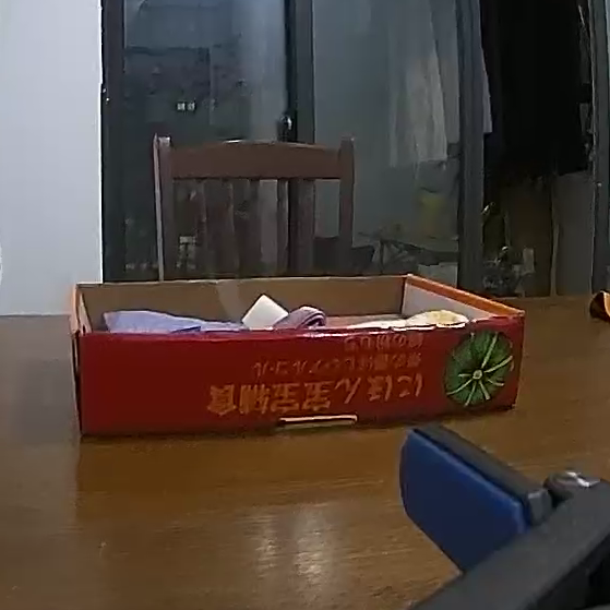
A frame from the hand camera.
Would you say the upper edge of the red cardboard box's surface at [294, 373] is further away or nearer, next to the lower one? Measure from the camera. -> nearer
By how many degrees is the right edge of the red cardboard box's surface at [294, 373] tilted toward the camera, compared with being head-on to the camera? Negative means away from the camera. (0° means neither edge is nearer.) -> -17
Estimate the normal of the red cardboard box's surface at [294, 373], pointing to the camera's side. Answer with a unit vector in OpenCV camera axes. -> [0.30, 0.19, -0.94]
